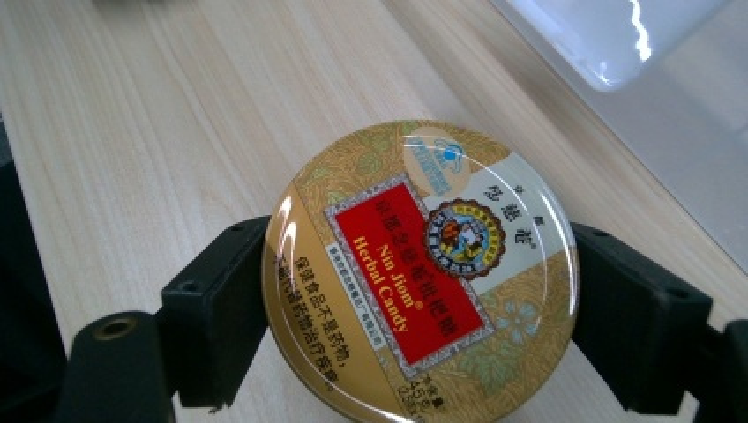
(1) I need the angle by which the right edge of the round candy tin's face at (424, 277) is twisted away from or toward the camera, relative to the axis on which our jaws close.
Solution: 2 degrees toward
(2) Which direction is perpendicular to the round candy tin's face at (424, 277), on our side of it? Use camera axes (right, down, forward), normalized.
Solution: x=-0.03, y=-0.27, z=-0.96
